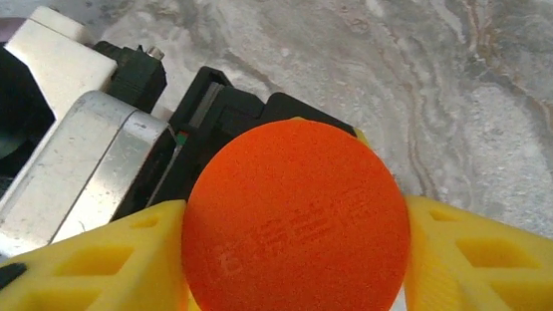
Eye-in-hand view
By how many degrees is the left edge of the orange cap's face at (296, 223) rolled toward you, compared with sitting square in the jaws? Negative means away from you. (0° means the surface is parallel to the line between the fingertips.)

0

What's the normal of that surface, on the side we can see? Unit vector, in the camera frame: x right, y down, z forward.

(-0.04, -0.11, -0.99)

